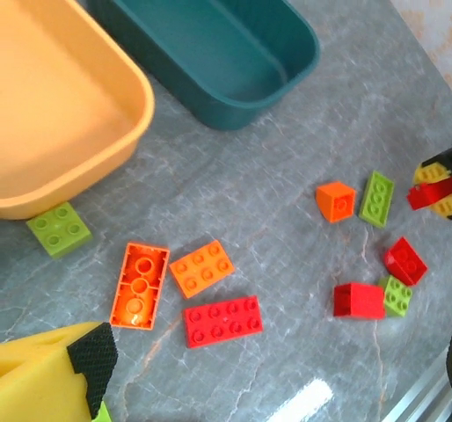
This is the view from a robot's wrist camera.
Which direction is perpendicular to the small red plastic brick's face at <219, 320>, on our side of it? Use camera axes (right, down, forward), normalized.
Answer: [0.23, -0.32, -0.92]
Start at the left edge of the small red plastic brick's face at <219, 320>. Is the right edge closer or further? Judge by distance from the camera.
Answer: further
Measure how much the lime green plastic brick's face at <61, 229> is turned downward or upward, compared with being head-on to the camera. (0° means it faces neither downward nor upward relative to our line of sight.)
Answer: up by 16 deg
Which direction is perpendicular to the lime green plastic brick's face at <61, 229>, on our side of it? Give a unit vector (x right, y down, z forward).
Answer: [0.25, -0.32, -0.91]
